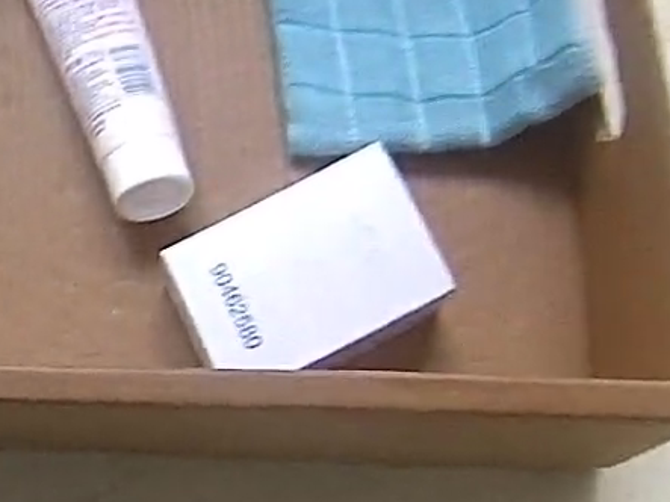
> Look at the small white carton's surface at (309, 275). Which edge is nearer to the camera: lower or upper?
The lower edge
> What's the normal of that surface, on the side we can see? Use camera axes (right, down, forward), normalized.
(0.06, -0.32, -0.95)
